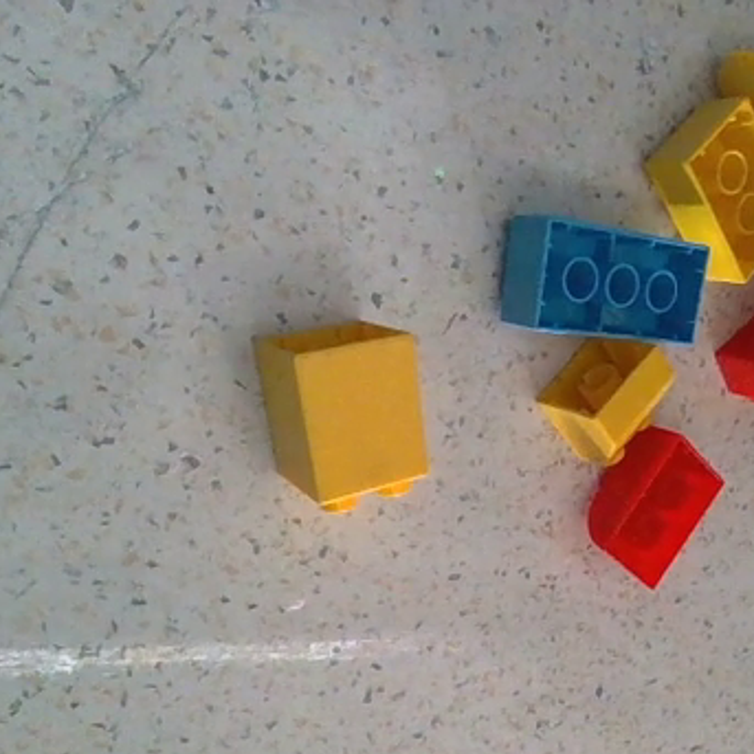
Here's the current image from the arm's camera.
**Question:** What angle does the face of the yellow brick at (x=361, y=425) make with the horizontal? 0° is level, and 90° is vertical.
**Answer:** 1°

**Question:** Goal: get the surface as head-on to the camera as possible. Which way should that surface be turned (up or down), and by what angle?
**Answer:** turn it up by 11°

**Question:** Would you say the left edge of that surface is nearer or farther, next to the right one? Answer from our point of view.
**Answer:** nearer

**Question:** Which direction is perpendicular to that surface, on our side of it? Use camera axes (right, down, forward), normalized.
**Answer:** x=0.40, y=0.13, z=-0.90

